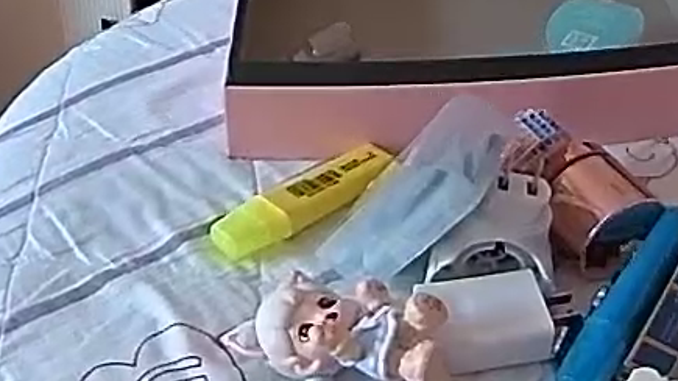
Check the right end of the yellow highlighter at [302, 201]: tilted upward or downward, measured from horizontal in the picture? Up.
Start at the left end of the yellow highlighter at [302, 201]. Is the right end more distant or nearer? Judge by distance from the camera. More distant.
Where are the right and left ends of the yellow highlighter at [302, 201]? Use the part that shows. [388, 153] and [214, 247]
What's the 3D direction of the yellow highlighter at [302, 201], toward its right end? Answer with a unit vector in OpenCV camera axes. [0.71, -0.43, 0.56]
